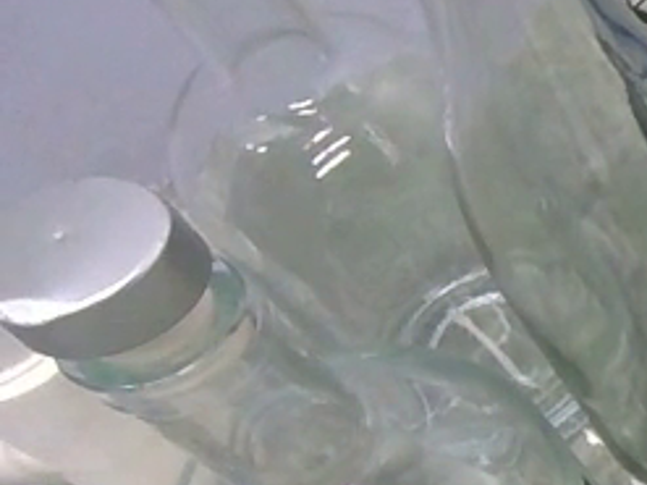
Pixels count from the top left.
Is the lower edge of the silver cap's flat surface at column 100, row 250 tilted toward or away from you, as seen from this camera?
toward me

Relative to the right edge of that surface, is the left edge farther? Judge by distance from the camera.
yes

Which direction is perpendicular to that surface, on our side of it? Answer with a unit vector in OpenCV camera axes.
(-0.42, -0.61, -0.68)

